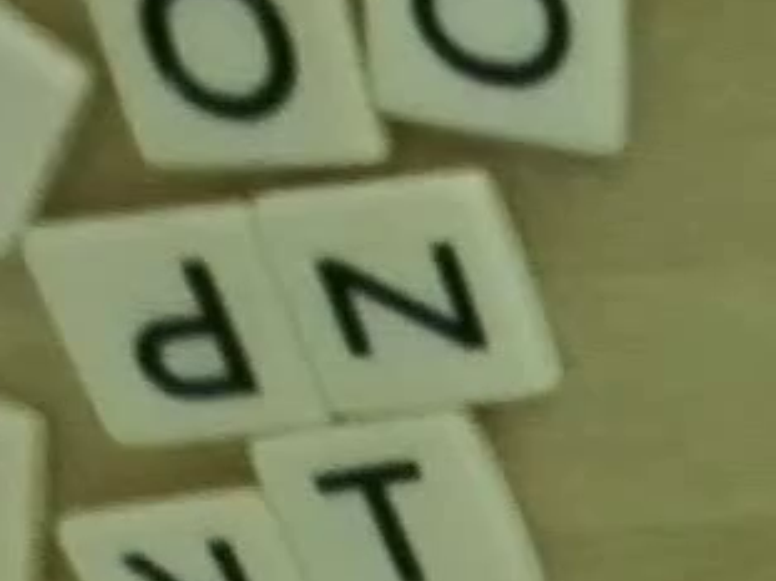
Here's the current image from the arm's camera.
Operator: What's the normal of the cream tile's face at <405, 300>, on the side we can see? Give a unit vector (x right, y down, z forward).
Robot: [-0.37, 0.27, -0.89]
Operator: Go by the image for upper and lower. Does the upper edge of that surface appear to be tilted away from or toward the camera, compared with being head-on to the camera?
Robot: Toward the camera.
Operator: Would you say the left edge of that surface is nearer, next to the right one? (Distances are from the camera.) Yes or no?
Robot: No.
